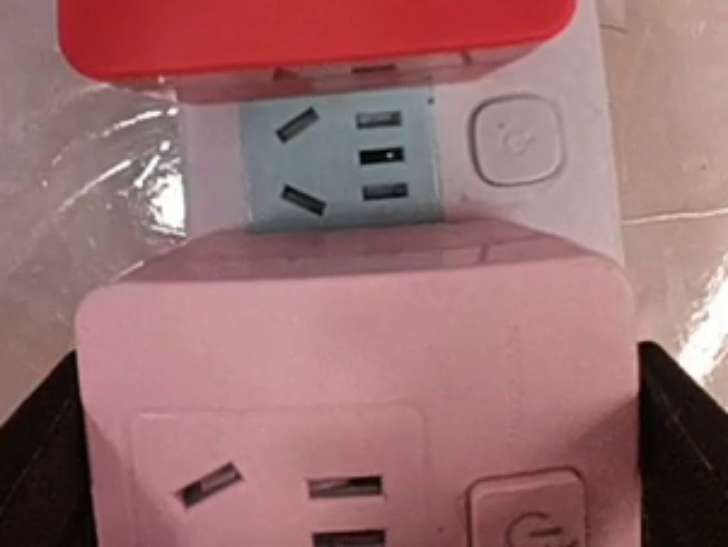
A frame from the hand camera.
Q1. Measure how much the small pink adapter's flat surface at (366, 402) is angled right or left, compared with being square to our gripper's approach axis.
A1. 0°.

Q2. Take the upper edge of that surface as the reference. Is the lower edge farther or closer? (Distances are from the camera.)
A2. Farther.

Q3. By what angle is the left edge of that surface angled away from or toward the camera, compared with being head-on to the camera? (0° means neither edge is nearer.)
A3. 0°.

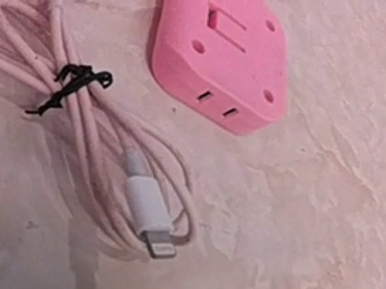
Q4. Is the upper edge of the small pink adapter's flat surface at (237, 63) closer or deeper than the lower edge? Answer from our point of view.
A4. Deeper.

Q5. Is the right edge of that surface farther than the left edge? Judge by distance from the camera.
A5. Yep.

